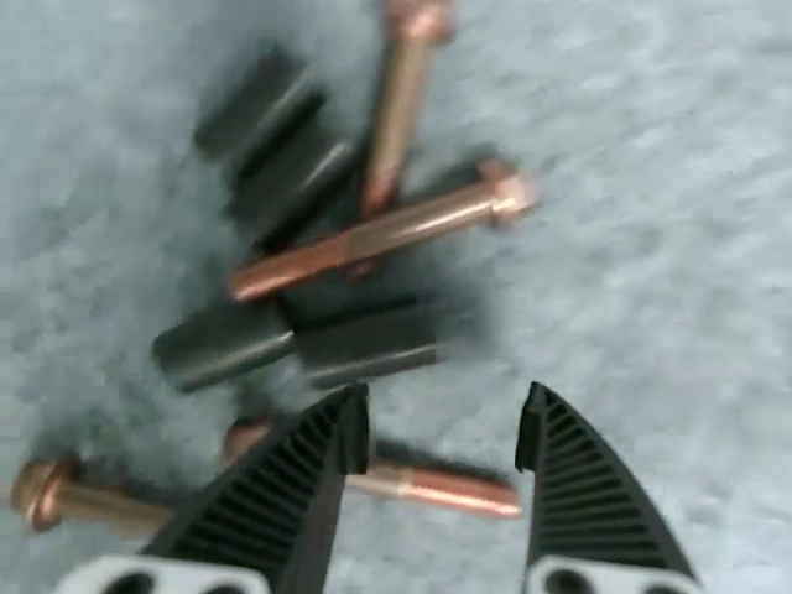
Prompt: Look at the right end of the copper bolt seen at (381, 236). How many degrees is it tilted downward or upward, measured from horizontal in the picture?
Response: Upward by 19 degrees

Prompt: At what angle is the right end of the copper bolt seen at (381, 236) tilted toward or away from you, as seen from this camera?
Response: 0 degrees

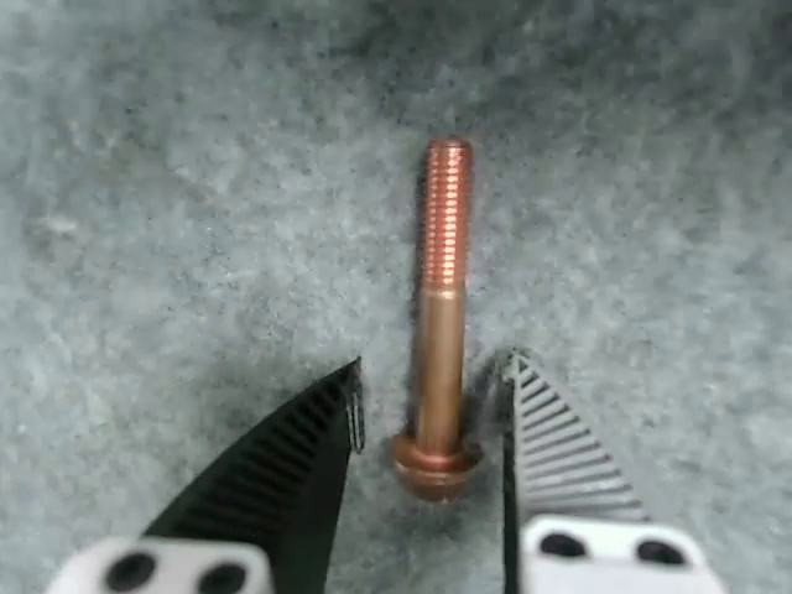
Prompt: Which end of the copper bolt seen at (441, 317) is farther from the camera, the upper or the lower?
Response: The lower end

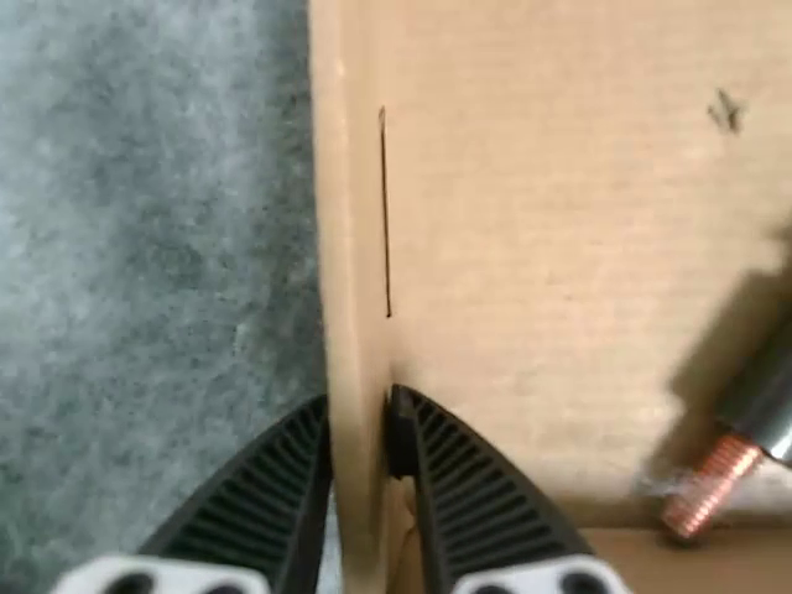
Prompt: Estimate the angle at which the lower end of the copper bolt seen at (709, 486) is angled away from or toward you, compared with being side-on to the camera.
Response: Away from me by 6 degrees

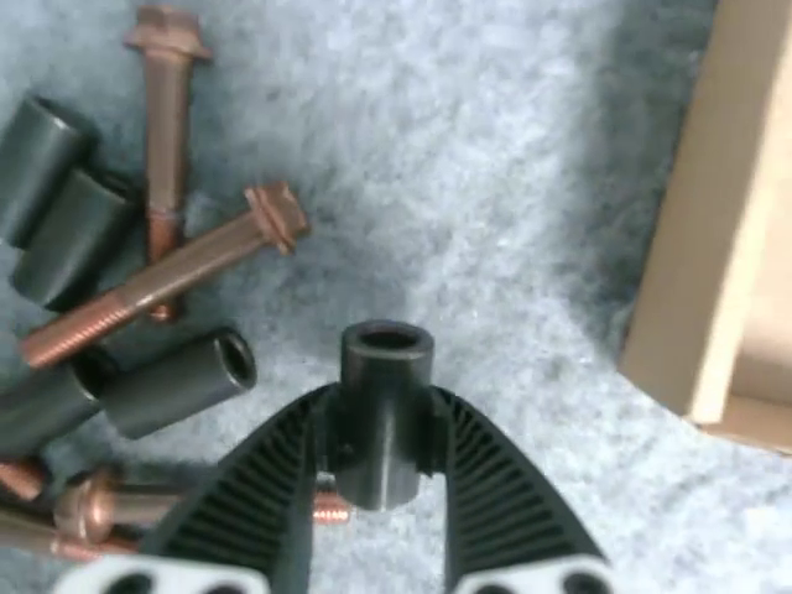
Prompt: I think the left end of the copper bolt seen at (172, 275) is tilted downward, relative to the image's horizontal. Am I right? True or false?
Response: True

